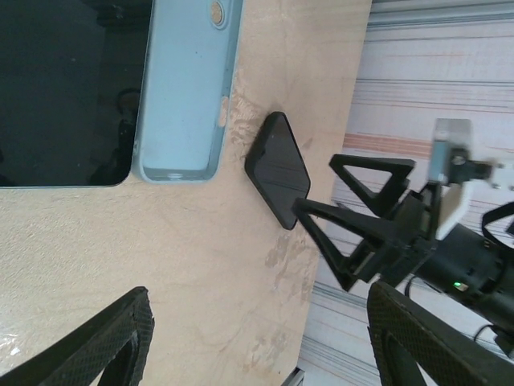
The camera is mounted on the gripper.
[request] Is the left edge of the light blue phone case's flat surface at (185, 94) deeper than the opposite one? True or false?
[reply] false
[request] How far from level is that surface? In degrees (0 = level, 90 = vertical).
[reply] 0 degrees
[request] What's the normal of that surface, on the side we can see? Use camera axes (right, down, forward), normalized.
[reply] [0.85, 0.20, -0.48]
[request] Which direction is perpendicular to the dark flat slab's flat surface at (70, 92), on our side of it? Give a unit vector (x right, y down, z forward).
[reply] [0.84, 0.21, -0.51]
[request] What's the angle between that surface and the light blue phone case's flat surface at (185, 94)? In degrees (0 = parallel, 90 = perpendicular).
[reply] 2 degrees
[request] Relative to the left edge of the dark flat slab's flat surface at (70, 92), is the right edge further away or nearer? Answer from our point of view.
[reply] further away
